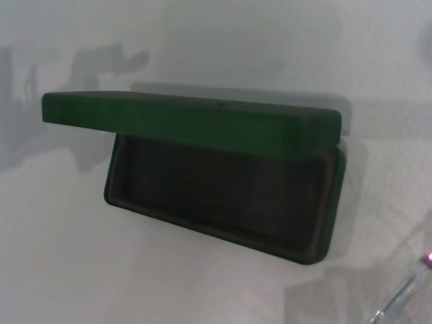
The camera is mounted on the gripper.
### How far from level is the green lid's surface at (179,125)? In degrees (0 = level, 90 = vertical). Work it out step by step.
Normal (right, down, forward): (-0.52, -0.02, -0.85)
Up: (-0.52, -0.14, -0.84)
Result: 6 deg

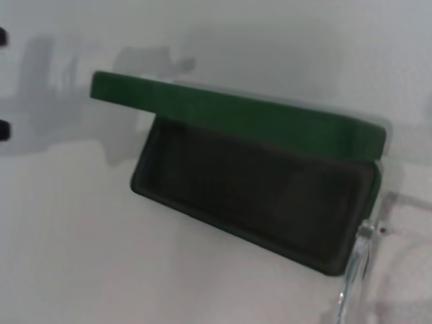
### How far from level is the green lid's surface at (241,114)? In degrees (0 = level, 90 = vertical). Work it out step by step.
Normal (right, down, forward): (-0.51, -0.14, -0.85)
Up: (-0.49, -0.26, -0.83)
Result: 7 deg

